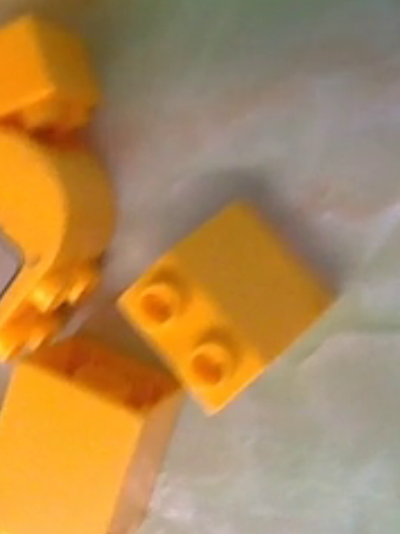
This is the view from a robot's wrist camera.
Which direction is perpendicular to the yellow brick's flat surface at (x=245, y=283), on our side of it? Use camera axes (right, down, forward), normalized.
x=0.35, y=-0.43, z=-0.83
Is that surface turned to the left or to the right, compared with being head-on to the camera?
Right
